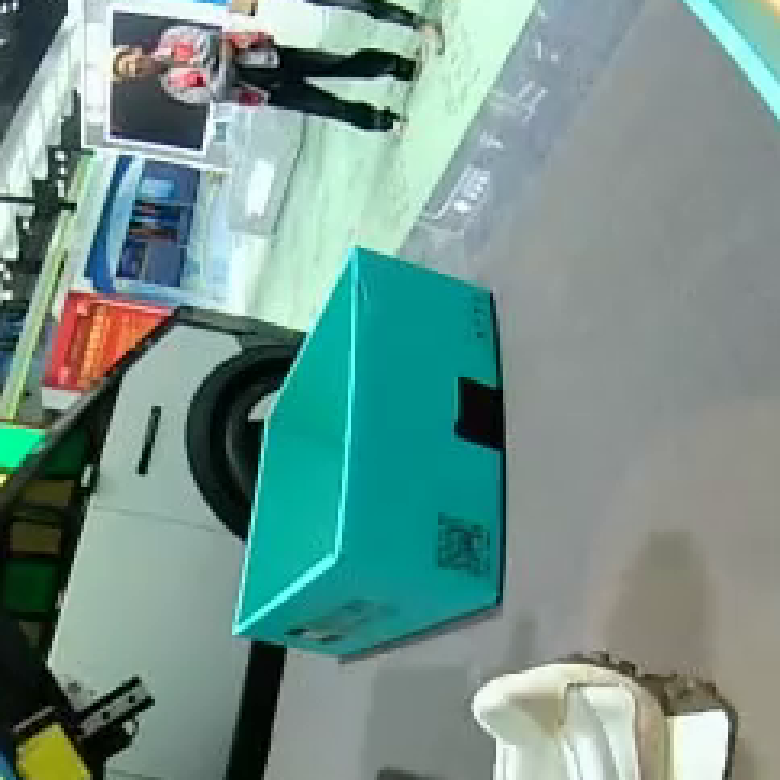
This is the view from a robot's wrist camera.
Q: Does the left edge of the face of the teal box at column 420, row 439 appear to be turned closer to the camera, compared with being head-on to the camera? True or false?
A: True
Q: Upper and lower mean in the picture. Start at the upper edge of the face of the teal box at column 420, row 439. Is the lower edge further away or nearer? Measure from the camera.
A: Nearer
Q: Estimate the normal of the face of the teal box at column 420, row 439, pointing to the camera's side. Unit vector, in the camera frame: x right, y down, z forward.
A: [0.41, -0.47, -0.78]
